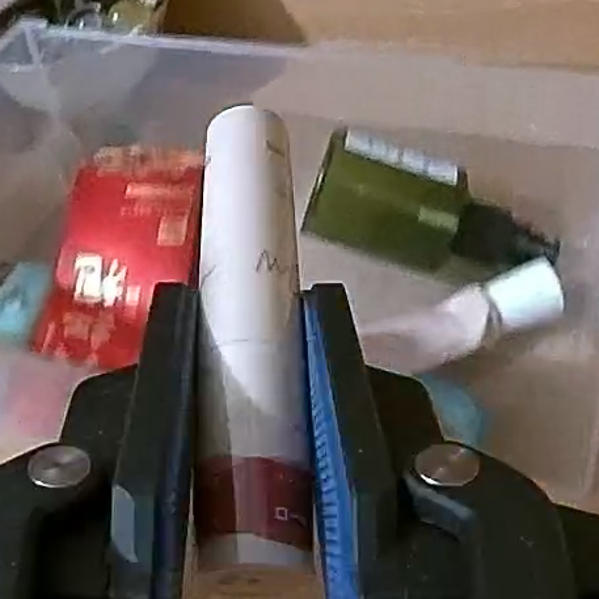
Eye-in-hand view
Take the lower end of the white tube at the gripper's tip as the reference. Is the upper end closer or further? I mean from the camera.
further
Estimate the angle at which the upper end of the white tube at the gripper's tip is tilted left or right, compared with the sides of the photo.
1 deg left
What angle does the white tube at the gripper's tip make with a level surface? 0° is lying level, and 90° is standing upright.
2 deg
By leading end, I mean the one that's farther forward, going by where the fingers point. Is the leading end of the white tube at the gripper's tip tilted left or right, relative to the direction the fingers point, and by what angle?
0 deg
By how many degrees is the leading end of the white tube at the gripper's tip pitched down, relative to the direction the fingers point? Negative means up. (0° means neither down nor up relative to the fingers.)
-18
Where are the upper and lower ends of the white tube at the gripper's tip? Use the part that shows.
(245, 105) and (254, 574)
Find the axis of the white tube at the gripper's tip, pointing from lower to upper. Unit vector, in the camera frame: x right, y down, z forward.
[-0.06, -0.72, 0.69]
